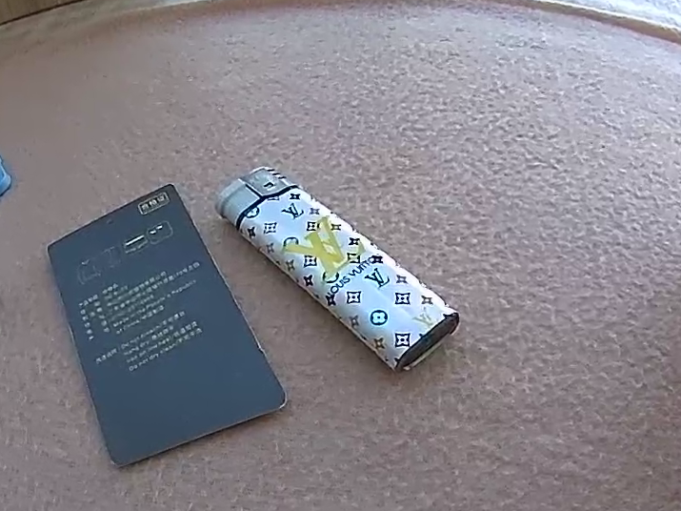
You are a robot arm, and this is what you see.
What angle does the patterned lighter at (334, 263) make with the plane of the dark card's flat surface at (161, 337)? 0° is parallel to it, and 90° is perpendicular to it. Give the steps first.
Ends: right (433, 353); left (231, 177)
Axis, left to right (right, down, forward): [0.64, 0.56, -0.53]
Other normal: [-0.12, -0.62, -0.78]
Result: 0°
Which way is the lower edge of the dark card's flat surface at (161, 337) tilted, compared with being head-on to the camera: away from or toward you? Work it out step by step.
Normal (right, down, forward): [-0.12, -0.62, -0.78]
Result: toward me
